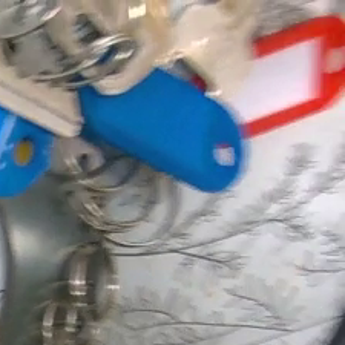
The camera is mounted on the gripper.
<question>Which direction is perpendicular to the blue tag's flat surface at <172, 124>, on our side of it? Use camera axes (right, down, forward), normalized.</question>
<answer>(0.70, -0.12, -0.70)</answer>
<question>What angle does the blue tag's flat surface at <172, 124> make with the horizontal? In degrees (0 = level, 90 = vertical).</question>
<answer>22°</answer>
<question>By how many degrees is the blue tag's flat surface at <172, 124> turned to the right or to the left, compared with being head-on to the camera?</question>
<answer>Right by 45°</answer>
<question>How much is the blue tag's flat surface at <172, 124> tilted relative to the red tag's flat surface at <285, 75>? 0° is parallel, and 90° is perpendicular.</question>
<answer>22°</answer>
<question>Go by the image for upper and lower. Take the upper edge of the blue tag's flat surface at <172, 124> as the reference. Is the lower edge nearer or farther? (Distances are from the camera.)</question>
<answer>Nearer</answer>
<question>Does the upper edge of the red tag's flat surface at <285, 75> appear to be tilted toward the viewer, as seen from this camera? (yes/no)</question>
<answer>Yes</answer>
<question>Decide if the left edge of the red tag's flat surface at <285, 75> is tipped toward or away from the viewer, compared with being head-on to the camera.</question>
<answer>Toward</answer>
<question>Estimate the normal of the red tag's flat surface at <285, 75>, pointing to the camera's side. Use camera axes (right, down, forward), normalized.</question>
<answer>(0.69, 0.26, -0.68)</answer>
